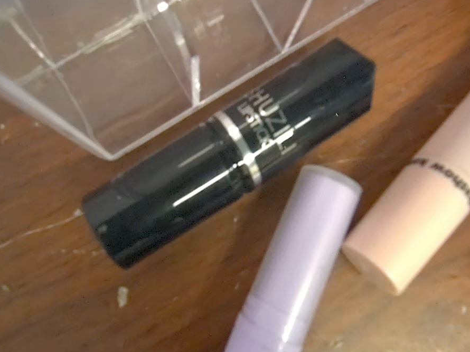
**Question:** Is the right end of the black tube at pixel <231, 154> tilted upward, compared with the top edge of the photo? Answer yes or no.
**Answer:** Yes.

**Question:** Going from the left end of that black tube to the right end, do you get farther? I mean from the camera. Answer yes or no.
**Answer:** Yes.

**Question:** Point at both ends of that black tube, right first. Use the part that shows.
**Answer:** <373, 63> and <99, 240>

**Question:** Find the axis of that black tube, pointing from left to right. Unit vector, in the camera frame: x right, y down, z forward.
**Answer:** [0.84, -0.51, 0.16]

